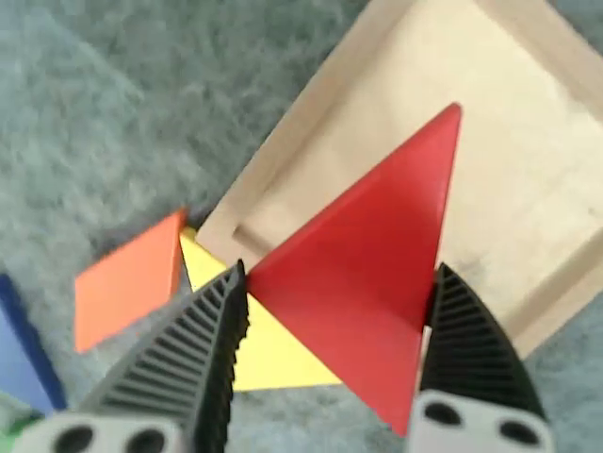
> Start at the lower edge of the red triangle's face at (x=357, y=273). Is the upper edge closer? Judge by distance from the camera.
Yes.
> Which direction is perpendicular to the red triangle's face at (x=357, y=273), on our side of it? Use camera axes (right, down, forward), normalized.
[-0.10, 0.40, -0.91]
